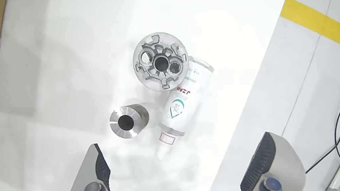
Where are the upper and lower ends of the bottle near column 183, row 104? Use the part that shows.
column 205, row 62 and column 161, row 146
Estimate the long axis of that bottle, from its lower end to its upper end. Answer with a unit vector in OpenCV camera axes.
x=0.44, y=-0.88, z=-0.18
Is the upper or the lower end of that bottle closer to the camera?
The upper end
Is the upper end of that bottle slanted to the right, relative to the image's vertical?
Yes
